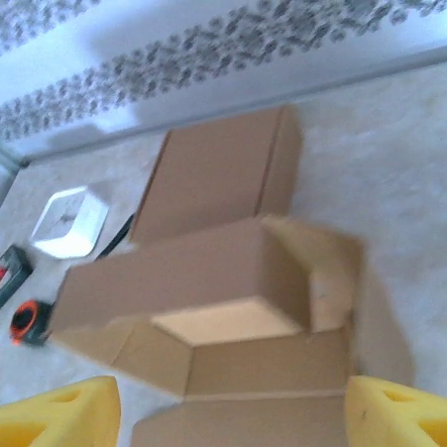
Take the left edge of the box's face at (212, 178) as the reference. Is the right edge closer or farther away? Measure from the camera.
Closer
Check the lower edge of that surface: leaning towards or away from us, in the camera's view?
Towards us
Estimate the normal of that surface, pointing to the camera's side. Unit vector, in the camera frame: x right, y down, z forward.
x=-0.50, y=-0.49, z=-0.72
